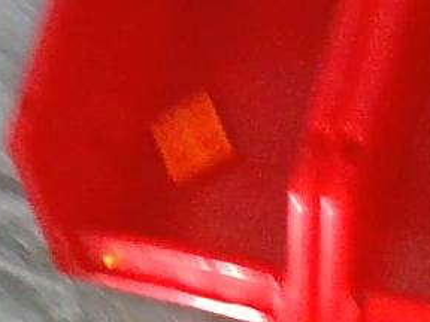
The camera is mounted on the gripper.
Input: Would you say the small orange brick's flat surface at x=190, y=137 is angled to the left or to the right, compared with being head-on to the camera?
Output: to the left
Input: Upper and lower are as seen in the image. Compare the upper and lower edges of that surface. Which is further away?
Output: the upper edge
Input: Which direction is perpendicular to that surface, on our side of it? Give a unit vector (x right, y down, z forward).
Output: [-0.33, -0.34, -0.88]
